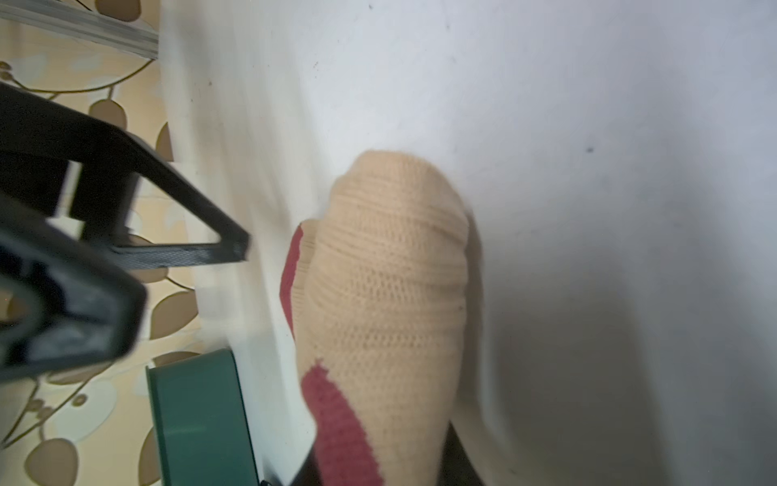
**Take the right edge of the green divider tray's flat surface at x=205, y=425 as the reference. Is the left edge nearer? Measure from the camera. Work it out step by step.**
Normal (right, down, forward): x=0.68, y=-0.34, z=-0.65
Result: Yes.

